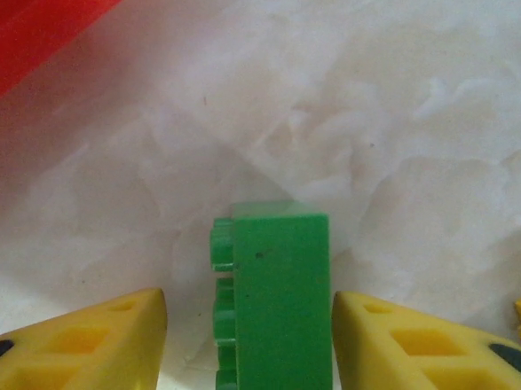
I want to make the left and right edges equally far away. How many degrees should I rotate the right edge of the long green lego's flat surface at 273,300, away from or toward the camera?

Turn it 8° toward the camera.

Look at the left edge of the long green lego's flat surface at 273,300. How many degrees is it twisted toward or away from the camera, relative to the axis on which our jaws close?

3° toward.

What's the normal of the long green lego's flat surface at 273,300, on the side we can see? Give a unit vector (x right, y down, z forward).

x=0.09, y=0.07, z=-0.99

